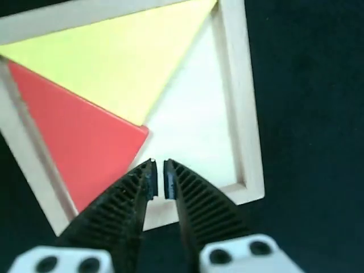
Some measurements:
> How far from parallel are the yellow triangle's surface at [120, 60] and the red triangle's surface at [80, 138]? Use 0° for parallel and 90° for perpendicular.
2°
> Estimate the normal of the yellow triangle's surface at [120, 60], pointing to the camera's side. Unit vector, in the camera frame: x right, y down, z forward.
x=0.15, y=0.35, z=-0.92
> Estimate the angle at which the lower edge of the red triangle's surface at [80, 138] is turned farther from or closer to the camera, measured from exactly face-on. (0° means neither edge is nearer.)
23° farther
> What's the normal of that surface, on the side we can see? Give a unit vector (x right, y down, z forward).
x=0.14, y=0.38, z=-0.91
